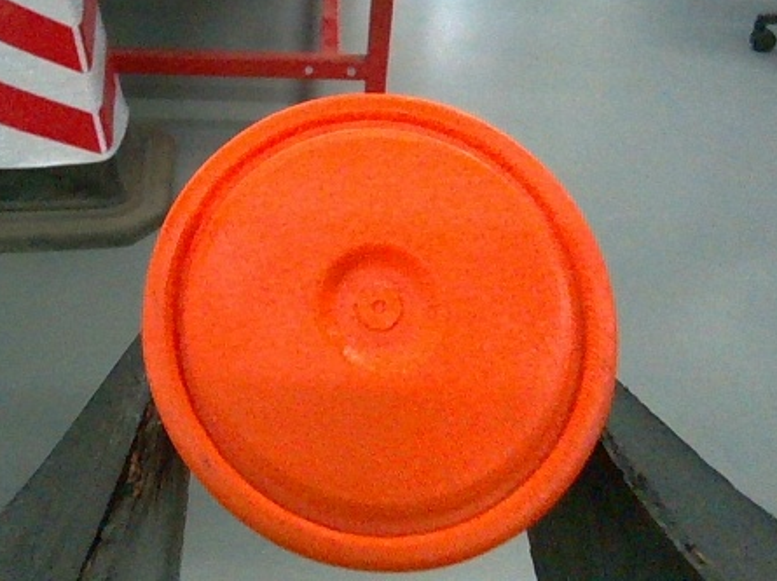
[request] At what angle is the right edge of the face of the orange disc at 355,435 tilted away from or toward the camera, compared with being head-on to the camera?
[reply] 3° away
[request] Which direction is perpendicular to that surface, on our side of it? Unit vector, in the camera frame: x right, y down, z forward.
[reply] (0.09, -0.02, -1.00)
